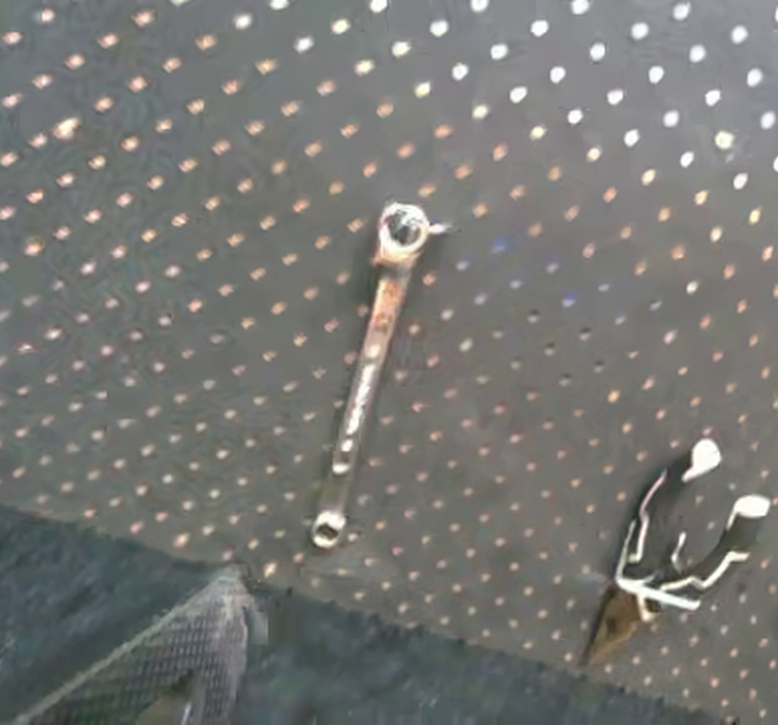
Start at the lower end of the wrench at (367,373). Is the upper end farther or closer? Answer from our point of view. Closer
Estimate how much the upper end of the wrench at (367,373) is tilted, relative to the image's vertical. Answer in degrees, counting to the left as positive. -15
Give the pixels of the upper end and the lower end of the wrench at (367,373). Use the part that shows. (412,205) and (321,548)
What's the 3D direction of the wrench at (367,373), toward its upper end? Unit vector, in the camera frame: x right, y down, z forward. [0.23, -0.82, -0.52]
